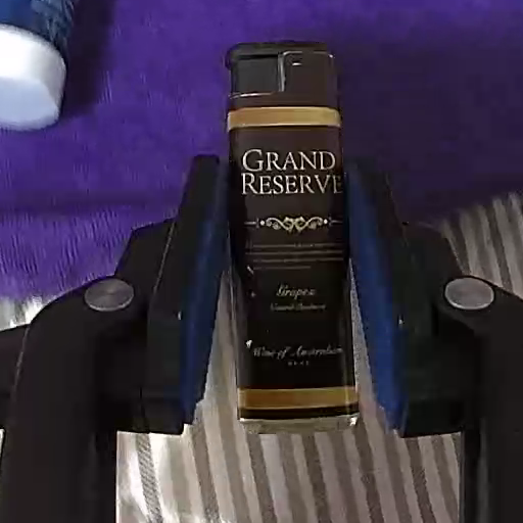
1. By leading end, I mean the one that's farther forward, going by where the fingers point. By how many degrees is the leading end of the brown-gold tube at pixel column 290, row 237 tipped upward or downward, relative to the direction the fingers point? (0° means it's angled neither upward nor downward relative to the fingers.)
Upward by 50 degrees.
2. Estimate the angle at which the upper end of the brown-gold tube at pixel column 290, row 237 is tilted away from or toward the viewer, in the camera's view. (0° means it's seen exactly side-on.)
Away from the viewer by 5 degrees.
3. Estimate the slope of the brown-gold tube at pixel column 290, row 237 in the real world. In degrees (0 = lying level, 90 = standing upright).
10 degrees.
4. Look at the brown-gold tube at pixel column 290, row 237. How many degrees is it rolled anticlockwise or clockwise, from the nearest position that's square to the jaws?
Anticlockwise by 2 degrees.
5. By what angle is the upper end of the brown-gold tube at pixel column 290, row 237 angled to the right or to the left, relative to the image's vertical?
To the left by 1 degree.
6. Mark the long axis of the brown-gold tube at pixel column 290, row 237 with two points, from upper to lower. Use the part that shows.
column 285, row 42 and column 295, row 430
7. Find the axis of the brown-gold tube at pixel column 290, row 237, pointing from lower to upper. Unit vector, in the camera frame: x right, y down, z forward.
(-0.01, -1.00, 0.04)
